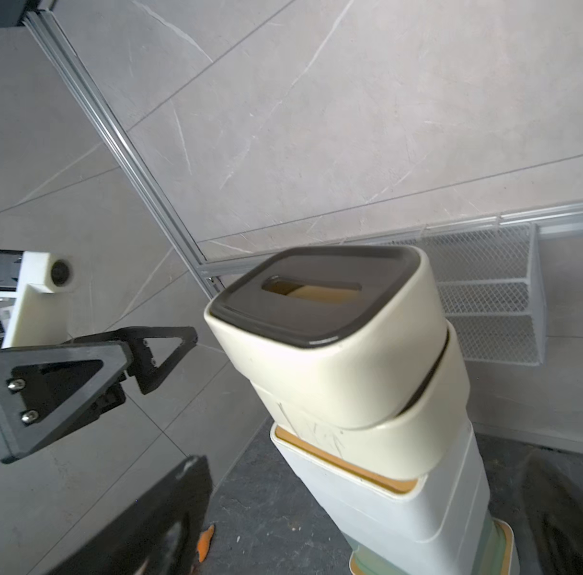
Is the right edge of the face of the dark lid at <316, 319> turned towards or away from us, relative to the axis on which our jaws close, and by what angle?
20 degrees towards
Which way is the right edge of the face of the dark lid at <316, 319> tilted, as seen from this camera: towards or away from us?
towards
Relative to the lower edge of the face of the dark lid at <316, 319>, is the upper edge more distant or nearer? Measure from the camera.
more distant
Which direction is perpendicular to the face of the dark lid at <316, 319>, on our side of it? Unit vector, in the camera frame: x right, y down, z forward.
[-0.44, -0.81, -0.38]
